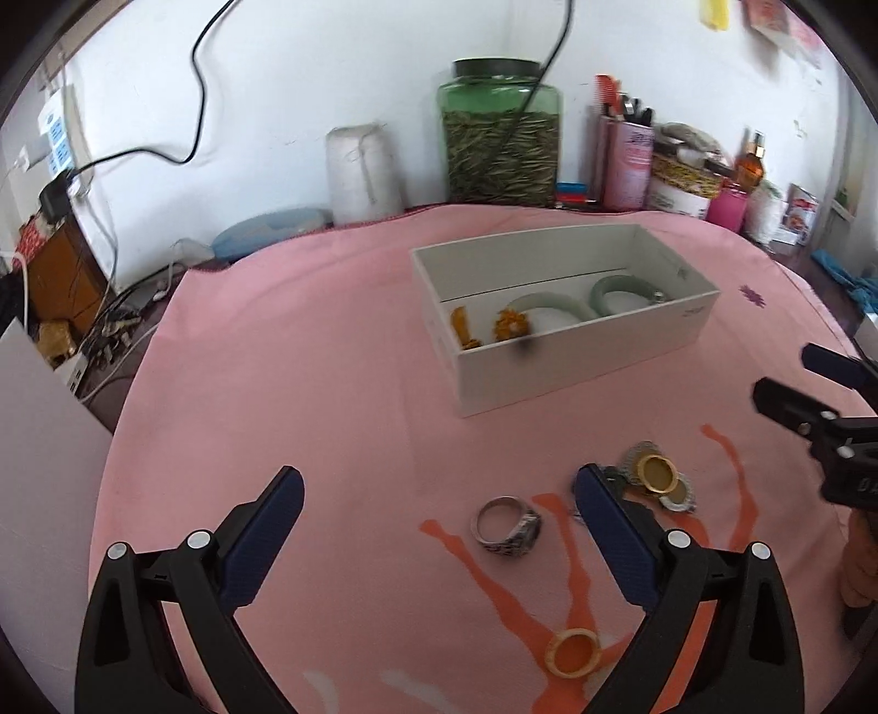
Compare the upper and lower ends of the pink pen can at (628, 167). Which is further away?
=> The lower end.
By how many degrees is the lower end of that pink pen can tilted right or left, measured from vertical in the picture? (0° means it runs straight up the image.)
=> Left by 8°.
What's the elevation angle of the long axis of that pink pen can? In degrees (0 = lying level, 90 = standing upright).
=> 90°.
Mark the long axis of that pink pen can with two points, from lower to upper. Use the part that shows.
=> (620, 213) and (633, 122)
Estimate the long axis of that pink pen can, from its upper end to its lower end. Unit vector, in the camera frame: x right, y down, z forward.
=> (0.08, 0.68, 0.73)
